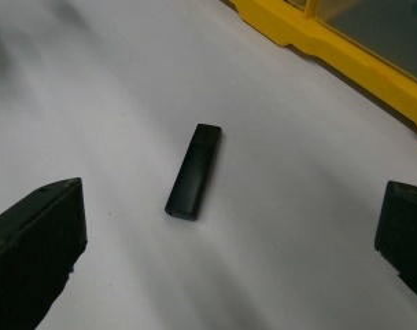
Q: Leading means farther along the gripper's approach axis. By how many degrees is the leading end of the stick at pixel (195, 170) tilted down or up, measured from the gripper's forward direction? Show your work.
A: Ends: upper (213, 124); lower (178, 217)
Axis, lower to upper (right, down, forward): (0.29, -0.82, 0.50)
Fingers: (-0.03, -0.31, 0.95)
Result: 41 deg up
